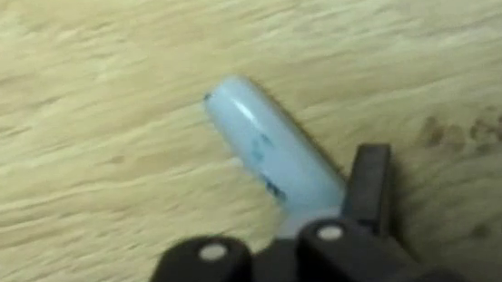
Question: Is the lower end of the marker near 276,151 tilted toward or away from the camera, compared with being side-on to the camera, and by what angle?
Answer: Toward by 4 degrees

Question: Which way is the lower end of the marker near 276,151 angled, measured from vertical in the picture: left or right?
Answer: Right

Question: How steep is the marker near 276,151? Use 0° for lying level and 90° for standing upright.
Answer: 9 degrees

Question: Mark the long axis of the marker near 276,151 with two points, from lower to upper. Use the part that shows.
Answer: 329,220 and 221,81

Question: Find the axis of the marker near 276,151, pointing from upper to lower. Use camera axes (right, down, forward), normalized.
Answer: [0.60, 0.79, -0.11]

